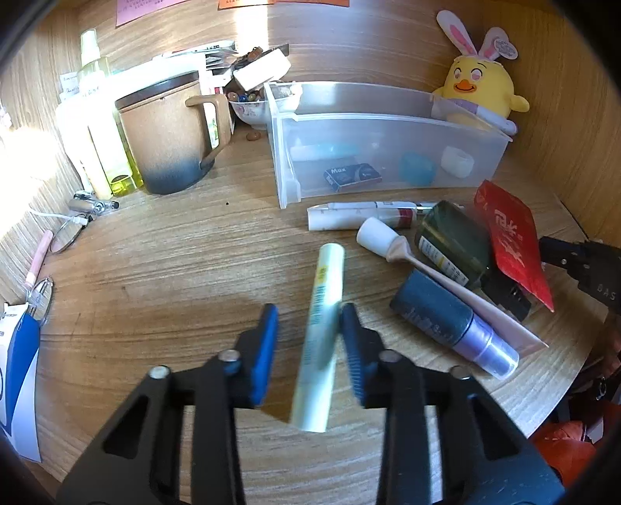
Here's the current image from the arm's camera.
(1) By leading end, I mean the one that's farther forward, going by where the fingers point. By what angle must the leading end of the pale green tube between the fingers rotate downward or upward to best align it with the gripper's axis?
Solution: turn it down by 34 degrees
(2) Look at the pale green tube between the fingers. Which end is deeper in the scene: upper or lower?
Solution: upper
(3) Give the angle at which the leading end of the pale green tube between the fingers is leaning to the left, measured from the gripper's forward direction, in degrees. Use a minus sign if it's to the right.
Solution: -11
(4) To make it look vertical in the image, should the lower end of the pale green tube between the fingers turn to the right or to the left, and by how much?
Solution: turn it right by 9 degrees
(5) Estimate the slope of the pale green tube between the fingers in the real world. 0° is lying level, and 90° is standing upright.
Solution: 0 degrees
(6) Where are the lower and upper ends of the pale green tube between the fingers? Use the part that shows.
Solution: (305, 431) and (334, 243)
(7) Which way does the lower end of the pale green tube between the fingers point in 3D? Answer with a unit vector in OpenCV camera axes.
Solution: x=-0.16, y=0.75, z=-0.64
